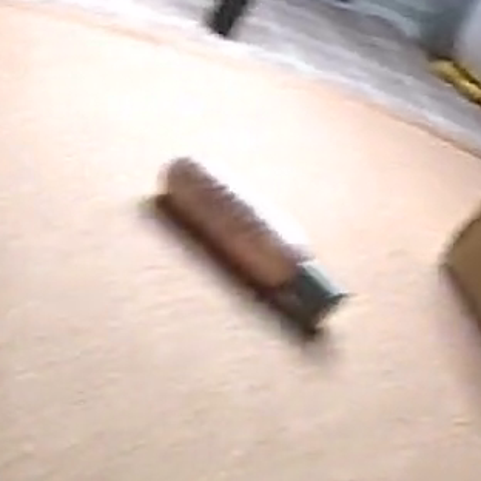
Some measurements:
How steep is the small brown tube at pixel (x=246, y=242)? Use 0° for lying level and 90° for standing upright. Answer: 3 deg
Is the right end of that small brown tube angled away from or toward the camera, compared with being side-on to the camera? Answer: toward the camera
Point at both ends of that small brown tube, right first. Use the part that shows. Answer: (x=327, y=316) and (x=163, y=171)
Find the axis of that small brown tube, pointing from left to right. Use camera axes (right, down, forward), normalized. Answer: (0.73, 0.67, -0.17)
